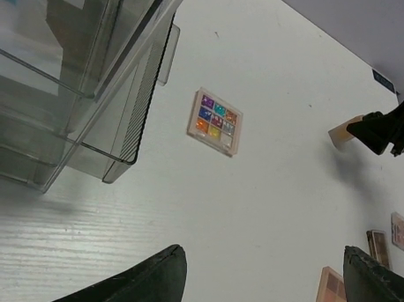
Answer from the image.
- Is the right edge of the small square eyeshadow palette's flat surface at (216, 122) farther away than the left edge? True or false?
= true
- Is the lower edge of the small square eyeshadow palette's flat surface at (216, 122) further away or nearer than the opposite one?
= nearer
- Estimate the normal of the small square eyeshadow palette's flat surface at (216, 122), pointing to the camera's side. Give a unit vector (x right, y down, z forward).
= [0.52, -0.37, -0.77]
